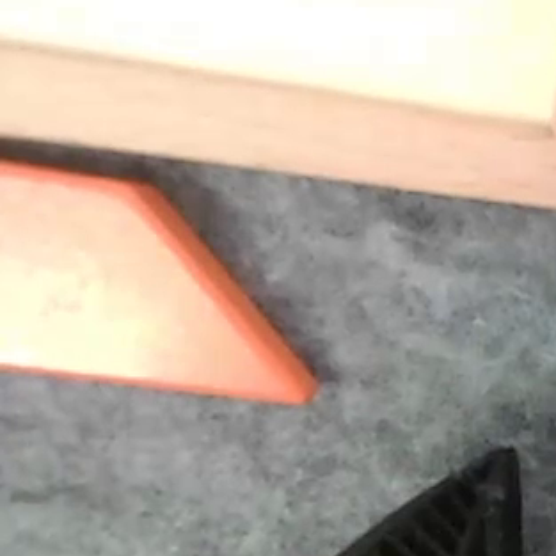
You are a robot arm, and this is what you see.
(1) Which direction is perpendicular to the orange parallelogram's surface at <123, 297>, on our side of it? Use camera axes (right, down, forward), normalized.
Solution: (-0.21, 0.12, -0.97)
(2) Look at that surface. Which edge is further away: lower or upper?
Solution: Lower
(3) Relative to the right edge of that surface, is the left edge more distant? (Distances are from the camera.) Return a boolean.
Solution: True
